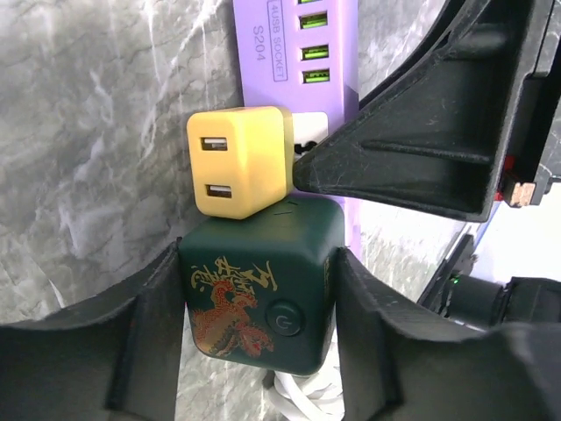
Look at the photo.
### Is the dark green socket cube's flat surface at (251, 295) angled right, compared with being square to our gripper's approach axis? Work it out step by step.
Normal (right, down, forward): [-0.28, 0.27, -0.92]
Fingers: [0.01, -0.77, 0.64]
Result: No.

